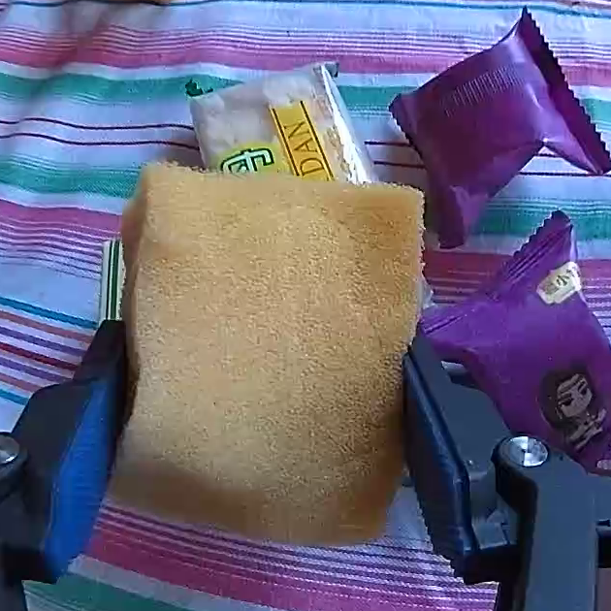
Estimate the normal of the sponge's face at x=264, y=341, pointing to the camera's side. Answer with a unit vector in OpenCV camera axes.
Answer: (0.27, -0.19, -0.94)
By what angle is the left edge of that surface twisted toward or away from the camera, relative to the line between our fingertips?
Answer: 11 deg toward.
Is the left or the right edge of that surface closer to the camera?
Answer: Left.
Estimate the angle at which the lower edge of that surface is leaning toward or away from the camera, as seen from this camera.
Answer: 7 deg toward.
